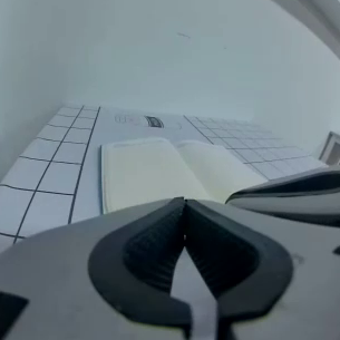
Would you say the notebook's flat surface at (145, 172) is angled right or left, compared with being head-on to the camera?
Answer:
right
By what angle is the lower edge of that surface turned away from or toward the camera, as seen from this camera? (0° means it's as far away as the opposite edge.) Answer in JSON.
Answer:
{"direction": "toward", "degrees": 53}
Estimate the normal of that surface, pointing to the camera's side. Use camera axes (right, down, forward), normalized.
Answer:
x=0.17, y=-0.80, z=-0.57
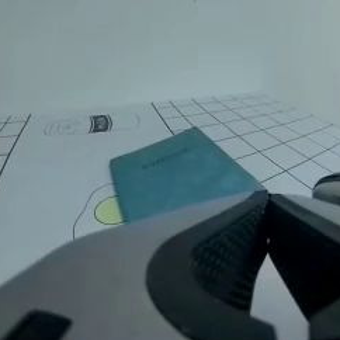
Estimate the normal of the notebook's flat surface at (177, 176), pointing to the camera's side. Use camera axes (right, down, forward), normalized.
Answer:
x=-0.27, y=-0.71, z=-0.65
